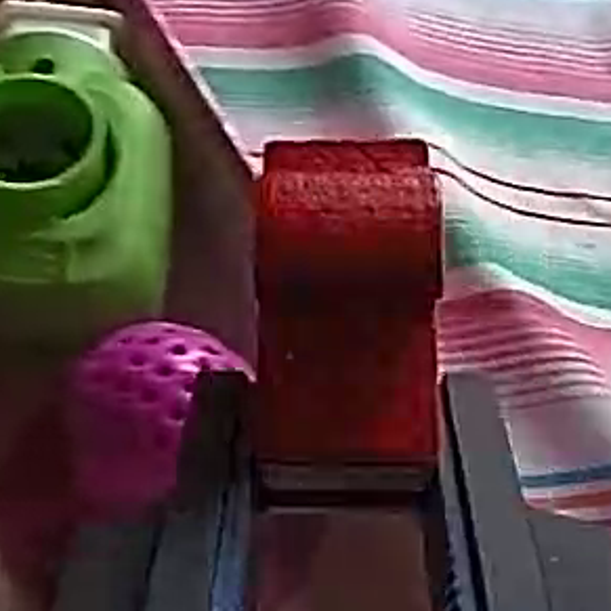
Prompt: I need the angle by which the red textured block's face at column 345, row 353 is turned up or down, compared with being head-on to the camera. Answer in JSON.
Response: {"direction": "up", "degrees": 3}

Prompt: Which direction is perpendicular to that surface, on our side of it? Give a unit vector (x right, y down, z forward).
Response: [-0.02, -0.10, -0.99]

